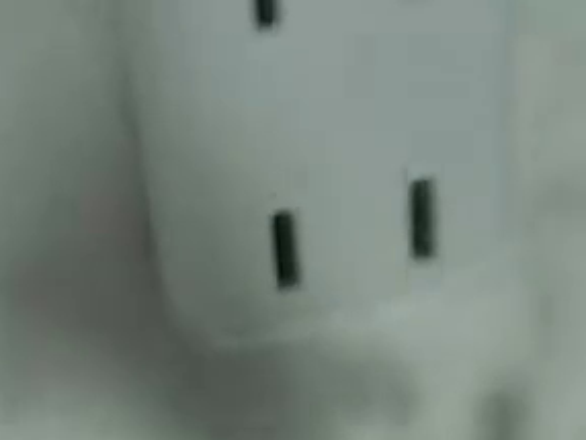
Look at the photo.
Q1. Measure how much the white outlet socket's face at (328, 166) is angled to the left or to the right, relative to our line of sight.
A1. Right by 26 degrees.

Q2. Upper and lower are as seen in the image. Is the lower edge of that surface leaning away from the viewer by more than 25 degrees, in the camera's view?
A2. No.

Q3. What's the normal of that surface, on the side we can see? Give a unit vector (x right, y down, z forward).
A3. (0.41, 0.25, -0.88)

